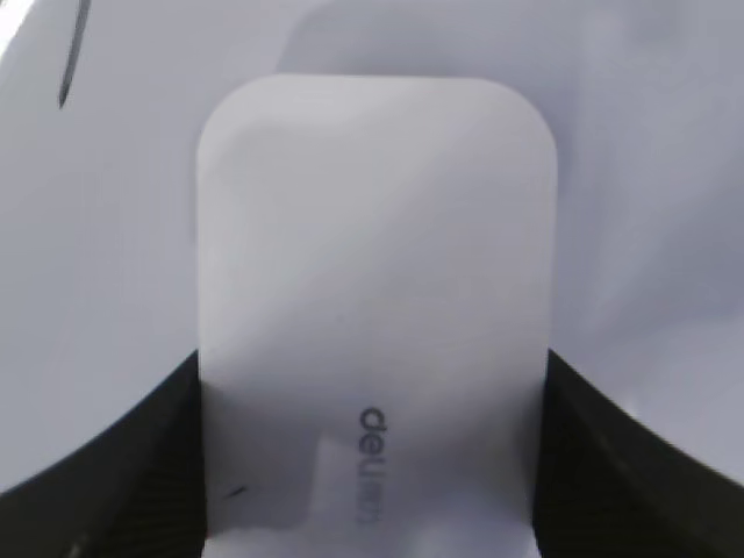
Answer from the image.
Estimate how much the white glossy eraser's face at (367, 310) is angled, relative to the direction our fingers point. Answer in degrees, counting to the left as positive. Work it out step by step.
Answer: Normal (right, down, forward): x=-0.02, y=0.17, z=-0.99
Fingers: x=-0.02, y=-0.45, z=0.89
Result: 3
